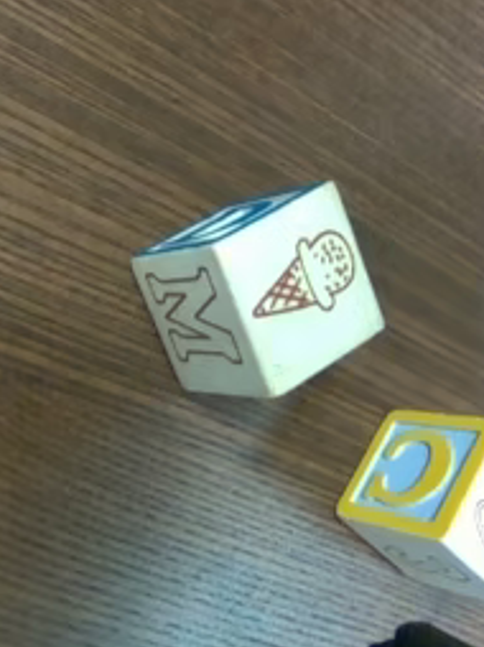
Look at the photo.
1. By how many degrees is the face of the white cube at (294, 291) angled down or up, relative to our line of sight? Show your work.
Normal (right, down, forward): [0.61, -0.02, -0.79]
Result: Up by 4°
